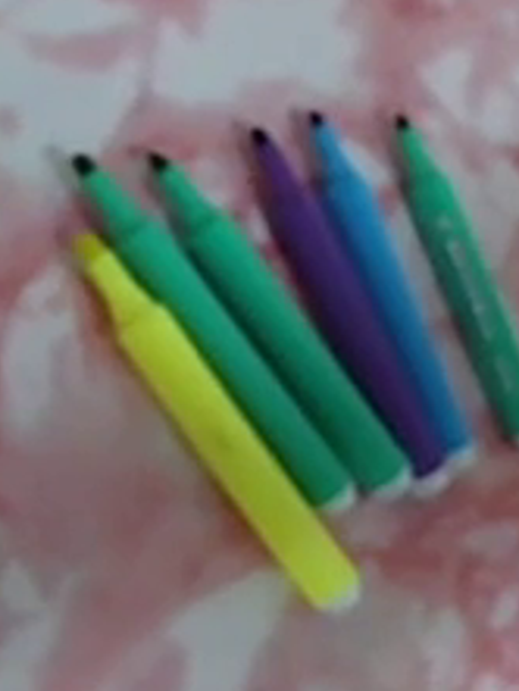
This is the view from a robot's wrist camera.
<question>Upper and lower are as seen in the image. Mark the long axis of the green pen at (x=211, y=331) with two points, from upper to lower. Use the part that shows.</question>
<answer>(x=79, y=155) and (x=346, y=506)</answer>
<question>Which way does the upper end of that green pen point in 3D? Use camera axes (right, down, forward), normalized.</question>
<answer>[-0.60, -0.78, -0.19]</answer>
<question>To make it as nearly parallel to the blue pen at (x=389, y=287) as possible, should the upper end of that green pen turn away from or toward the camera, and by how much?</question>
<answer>turn it 14° away from the camera</answer>
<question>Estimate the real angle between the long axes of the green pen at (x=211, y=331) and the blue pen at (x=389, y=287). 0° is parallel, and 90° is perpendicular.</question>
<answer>20°</answer>
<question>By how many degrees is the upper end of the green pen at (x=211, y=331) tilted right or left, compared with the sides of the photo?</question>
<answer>37° left</answer>
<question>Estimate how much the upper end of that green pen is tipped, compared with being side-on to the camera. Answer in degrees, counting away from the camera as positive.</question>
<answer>-9</answer>
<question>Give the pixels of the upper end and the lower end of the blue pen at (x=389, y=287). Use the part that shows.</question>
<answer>(x=311, y=113) and (x=466, y=460)</answer>
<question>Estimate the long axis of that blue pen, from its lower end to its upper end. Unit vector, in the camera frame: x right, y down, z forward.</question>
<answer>[-0.40, -0.91, 0.07]</answer>
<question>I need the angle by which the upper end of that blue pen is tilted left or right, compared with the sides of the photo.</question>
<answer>24° left</answer>
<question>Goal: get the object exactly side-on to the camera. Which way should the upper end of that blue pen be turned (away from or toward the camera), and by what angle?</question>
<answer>turn it 4° toward the camera</answer>
